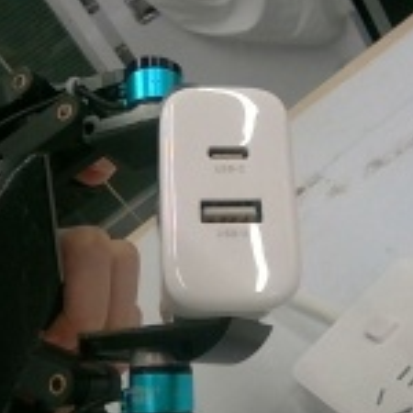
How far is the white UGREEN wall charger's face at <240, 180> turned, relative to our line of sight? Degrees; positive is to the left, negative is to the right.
-4

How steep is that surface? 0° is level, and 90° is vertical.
56°

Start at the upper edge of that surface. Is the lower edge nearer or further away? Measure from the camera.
nearer

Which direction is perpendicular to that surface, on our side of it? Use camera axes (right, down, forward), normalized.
x=0.02, y=-0.29, z=-0.96

